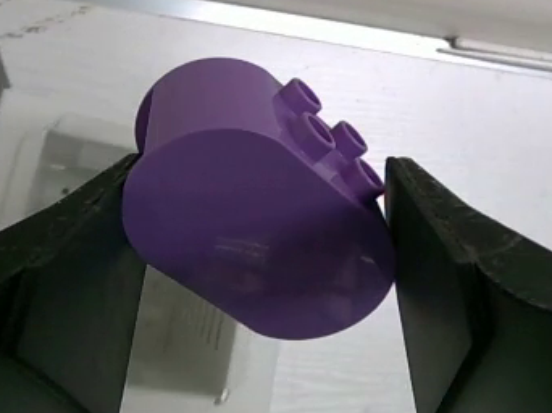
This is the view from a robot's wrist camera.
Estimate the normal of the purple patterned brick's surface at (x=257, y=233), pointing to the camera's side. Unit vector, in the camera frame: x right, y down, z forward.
[0.02, 0.59, -0.81]

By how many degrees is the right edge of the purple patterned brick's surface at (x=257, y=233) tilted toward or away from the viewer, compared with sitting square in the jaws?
Away by 2 degrees

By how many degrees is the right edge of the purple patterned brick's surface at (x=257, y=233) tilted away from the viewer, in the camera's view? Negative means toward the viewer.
0

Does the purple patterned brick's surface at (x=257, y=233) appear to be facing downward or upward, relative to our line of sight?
Down

